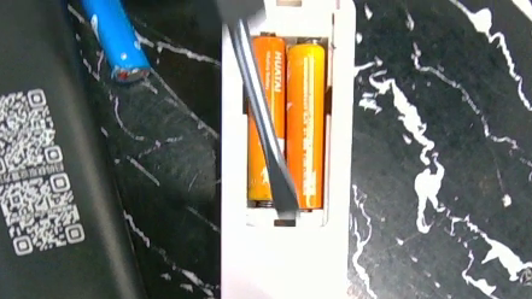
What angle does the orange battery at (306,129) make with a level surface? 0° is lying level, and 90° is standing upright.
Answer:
1 degree
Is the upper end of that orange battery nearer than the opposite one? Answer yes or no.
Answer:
no
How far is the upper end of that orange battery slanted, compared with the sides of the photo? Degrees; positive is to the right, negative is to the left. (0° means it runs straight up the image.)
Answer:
0
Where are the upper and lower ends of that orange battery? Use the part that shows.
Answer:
(306,41) and (307,209)
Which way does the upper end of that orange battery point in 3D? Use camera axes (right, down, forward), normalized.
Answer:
x=-0.01, y=-0.99, z=0.16
